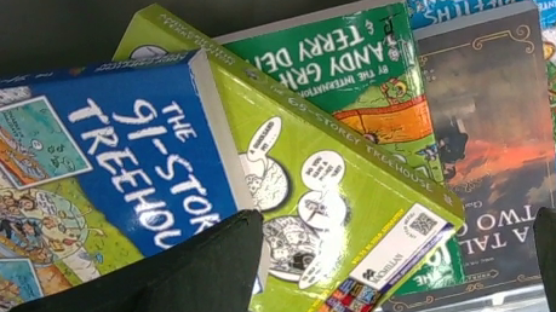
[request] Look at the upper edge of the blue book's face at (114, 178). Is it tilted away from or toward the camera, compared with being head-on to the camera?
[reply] toward the camera
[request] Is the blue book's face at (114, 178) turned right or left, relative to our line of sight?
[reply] left
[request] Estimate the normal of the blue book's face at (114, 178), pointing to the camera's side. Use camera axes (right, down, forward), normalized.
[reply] [-0.12, 0.47, -0.88]
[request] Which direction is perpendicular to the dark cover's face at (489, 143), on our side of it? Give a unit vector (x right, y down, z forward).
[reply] [-0.13, 0.49, -0.86]
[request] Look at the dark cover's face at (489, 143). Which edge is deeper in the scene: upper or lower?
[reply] the lower edge
